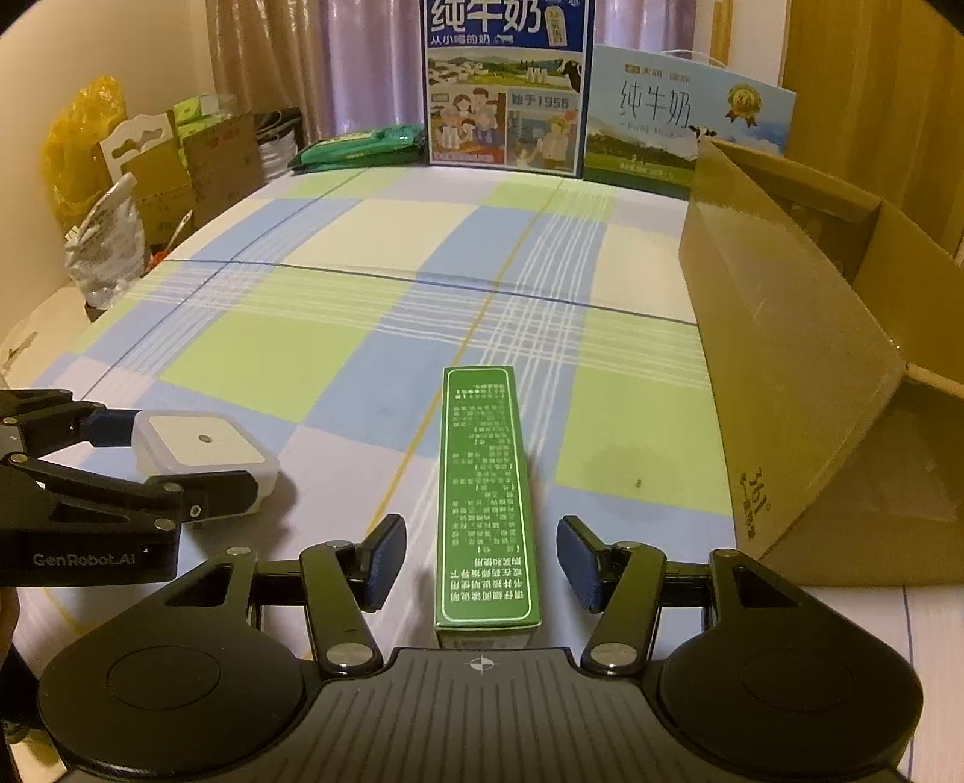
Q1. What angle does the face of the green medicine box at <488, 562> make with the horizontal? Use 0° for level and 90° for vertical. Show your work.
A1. Normal (right, down, forward): [-0.03, -0.72, -0.69]
Up: [0.00, -0.72, -0.70]
Result: 1 degree

